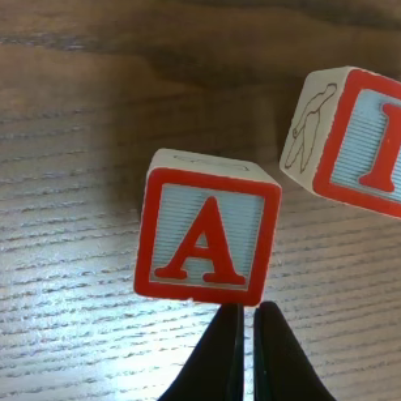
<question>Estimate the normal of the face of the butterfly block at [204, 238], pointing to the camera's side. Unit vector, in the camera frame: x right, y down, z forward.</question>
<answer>[0.03, 0.25, -0.97]</answer>
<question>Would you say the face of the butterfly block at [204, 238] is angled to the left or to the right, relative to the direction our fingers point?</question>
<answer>Right</answer>
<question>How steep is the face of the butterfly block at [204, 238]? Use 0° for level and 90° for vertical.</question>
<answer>1 deg</answer>
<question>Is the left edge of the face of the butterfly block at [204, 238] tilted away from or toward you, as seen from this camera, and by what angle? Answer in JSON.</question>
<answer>{"direction": "toward", "degrees": 3}</answer>
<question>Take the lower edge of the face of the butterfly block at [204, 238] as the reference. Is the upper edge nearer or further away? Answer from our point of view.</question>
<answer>Nearer</answer>
